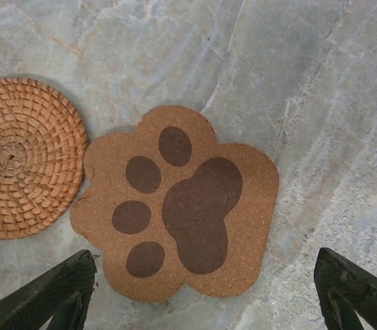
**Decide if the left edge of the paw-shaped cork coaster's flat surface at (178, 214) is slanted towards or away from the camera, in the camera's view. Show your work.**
Normal (right, down, forward): [-0.15, -0.09, -0.99]
Result: away

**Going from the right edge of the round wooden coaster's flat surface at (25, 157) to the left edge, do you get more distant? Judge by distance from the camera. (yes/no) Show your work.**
Normal (right, down, forward): [-0.14, -0.08, -0.99]
Result: yes

